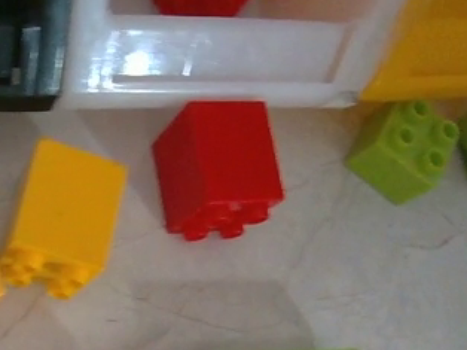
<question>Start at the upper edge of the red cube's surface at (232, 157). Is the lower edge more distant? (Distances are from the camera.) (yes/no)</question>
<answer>No.</answer>
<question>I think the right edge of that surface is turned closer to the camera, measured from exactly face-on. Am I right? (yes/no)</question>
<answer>No.</answer>
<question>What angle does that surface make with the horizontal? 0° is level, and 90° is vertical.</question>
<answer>2°.</answer>
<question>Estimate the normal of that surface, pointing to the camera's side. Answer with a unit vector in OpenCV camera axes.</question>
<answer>(0.49, -0.39, -0.78)</answer>
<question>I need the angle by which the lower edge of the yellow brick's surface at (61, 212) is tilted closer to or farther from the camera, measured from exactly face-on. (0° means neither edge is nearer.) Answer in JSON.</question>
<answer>{"direction": "closer", "degrees": 22}</answer>
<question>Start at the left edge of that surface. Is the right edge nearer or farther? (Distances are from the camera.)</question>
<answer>Farther.</answer>
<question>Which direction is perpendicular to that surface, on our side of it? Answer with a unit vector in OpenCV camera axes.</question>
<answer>(0.51, -0.40, -0.76)</answer>
